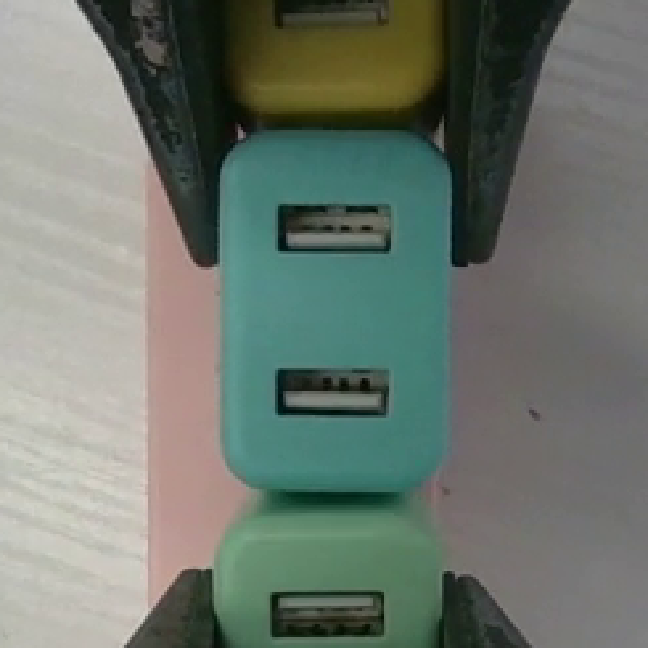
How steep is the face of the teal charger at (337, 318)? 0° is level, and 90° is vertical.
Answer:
4 degrees
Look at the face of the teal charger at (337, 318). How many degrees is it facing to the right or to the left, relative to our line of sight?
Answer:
1 degree right
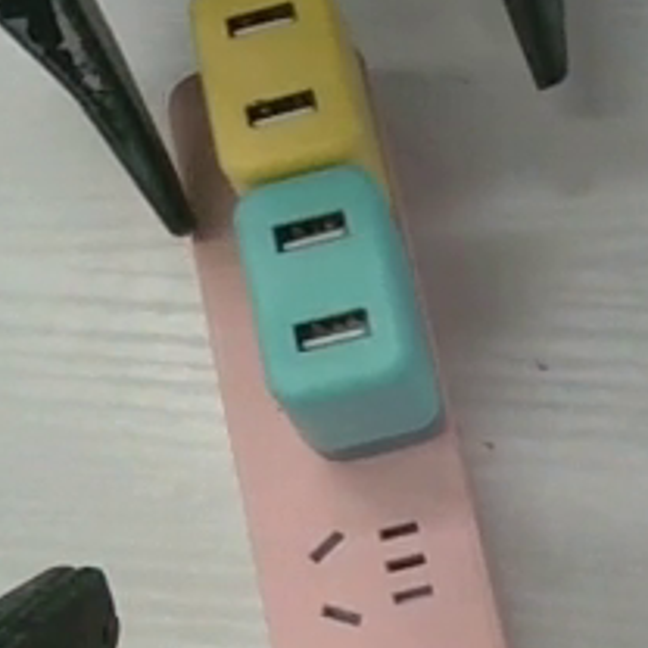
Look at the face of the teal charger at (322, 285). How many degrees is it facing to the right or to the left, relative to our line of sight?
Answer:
12 degrees left
